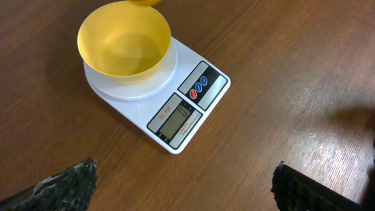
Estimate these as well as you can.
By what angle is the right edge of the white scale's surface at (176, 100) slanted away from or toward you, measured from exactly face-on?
5 deg away
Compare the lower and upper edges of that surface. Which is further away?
upper
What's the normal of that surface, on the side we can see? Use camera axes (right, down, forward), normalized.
(0.14, -0.27, -0.95)
